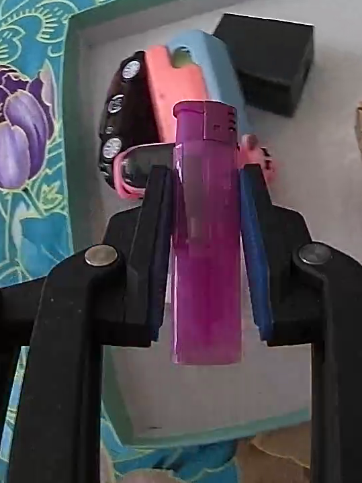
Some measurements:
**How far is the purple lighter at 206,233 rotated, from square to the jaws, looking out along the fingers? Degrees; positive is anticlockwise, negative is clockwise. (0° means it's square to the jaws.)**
1

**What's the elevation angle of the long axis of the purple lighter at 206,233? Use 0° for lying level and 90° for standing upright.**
11 degrees

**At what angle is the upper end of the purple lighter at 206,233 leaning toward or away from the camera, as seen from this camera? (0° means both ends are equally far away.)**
away from the camera by 1 degree

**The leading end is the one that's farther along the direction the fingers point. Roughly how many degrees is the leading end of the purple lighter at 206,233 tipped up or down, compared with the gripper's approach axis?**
up by 52 degrees

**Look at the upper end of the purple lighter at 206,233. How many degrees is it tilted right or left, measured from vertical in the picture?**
left by 1 degree

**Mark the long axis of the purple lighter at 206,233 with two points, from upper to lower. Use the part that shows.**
204,100 and 207,365

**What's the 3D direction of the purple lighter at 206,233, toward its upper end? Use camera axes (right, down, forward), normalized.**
x=0.00, y=-1.00, z=0.00

